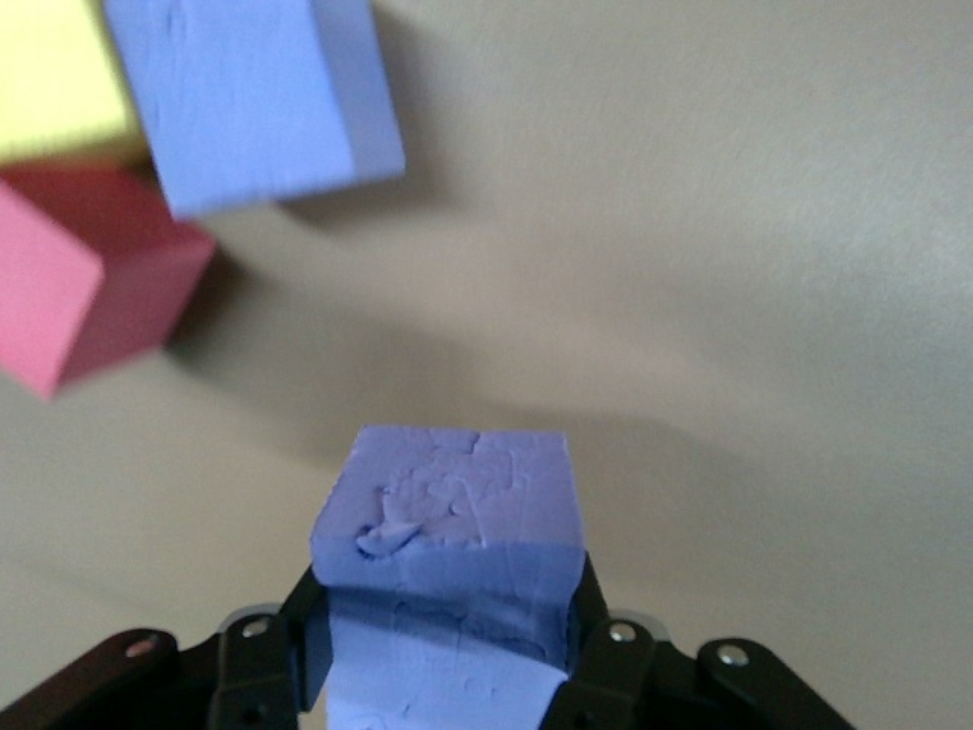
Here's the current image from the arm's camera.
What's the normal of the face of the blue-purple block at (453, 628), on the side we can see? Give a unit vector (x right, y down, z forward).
(-0.06, 0.30, -0.95)
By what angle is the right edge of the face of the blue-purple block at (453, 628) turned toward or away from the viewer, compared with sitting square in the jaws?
Toward the viewer by 3°.
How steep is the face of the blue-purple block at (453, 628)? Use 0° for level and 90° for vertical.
5°.
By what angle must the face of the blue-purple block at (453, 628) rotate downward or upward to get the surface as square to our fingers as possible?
Turn it upward by 13°.
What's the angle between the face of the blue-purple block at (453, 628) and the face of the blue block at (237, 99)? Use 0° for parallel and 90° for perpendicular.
4°.
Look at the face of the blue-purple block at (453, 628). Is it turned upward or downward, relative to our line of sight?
Downward.
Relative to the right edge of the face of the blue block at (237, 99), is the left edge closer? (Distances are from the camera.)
No.
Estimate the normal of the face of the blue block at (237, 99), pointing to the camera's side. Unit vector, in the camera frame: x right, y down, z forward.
(-0.12, 0.33, -0.94)
